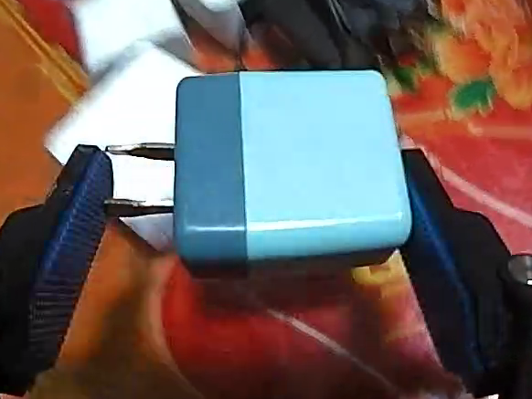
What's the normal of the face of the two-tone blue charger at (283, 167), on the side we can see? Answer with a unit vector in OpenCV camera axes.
[-0.04, -0.38, -0.92]

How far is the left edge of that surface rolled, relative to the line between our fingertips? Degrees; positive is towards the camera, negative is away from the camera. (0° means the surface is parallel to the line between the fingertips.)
-5

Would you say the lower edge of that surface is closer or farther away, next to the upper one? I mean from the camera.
Closer.

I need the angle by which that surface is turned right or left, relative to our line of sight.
1 deg left.

